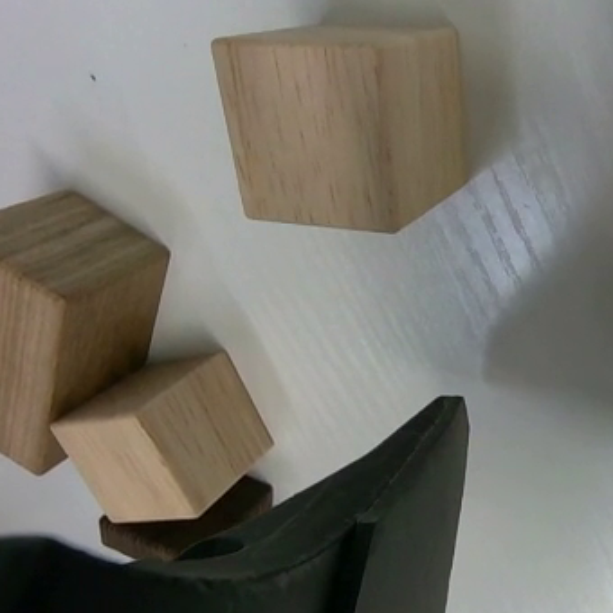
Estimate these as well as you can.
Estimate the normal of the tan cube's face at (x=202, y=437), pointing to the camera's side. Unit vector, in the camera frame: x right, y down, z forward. (0.72, -0.15, -0.68)
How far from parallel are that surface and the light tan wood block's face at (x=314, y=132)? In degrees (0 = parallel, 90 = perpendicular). 87 degrees
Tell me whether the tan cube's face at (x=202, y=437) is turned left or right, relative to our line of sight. right
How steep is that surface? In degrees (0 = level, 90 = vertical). 88 degrees
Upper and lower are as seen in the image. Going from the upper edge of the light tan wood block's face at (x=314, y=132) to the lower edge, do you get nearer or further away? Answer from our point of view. further away
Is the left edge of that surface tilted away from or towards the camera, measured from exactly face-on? away
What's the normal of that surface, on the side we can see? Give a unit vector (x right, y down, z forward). (-0.54, 0.41, -0.73)
